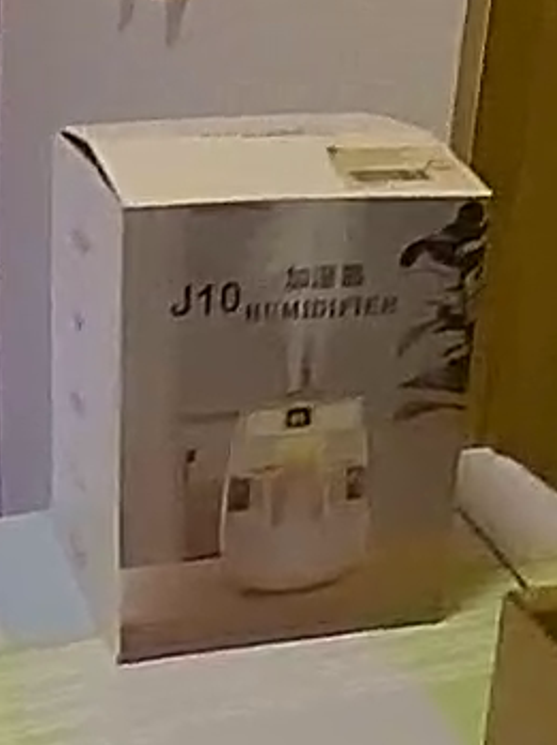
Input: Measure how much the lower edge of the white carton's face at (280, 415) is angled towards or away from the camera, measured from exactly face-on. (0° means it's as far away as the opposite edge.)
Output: 23 degrees away
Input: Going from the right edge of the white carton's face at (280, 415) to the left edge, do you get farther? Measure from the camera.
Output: no
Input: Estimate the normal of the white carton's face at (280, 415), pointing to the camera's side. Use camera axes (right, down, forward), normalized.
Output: x=0.32, y=0.34, z=-0.88
